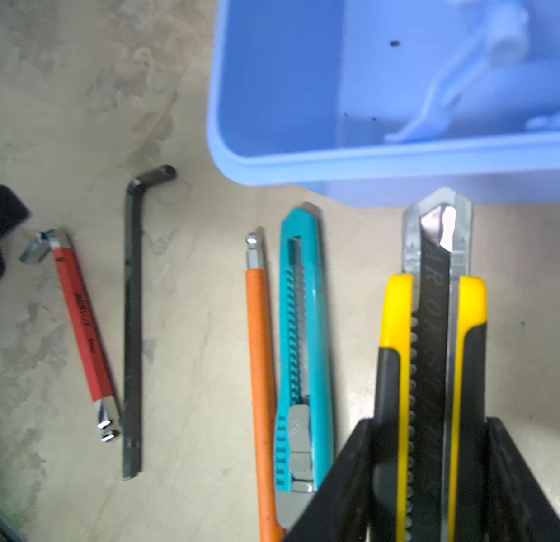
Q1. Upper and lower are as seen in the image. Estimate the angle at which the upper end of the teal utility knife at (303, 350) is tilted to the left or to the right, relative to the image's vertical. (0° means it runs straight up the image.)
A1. 0°.

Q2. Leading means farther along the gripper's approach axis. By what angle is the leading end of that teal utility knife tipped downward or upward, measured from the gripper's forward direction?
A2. Up by 53°.

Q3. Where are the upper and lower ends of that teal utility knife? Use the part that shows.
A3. (303, 208) and (303, 524)

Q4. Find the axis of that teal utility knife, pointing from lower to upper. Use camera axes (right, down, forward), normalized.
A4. [0.01, -0.98, 0.18]

